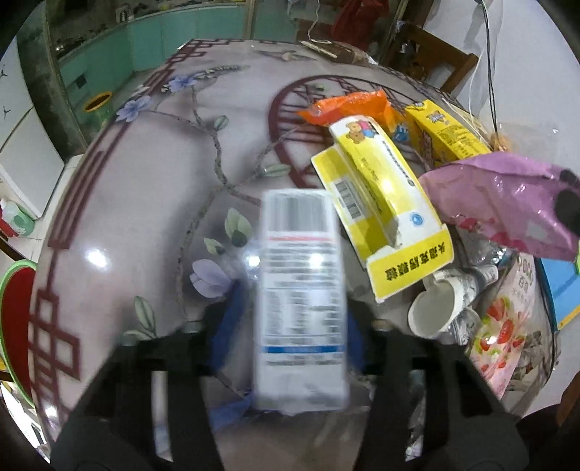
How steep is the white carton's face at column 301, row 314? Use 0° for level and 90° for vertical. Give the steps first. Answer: Normal (right, down, forward): (-0.02, -0.42, -0.91)
Up: (0.16, -0.45, -0.88)
Result: 11 deg
